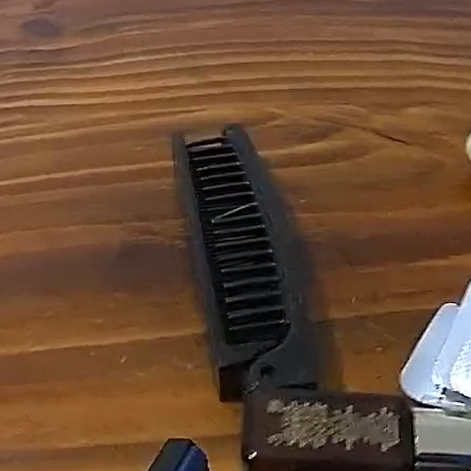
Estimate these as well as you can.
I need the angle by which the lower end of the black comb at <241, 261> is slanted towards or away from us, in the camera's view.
towards by 43°

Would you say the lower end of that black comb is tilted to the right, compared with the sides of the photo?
yes

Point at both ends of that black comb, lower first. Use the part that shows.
<273, 397> and <214, 125>

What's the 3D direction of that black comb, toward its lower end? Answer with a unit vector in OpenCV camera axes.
[0.15, 0.71, -0.69]

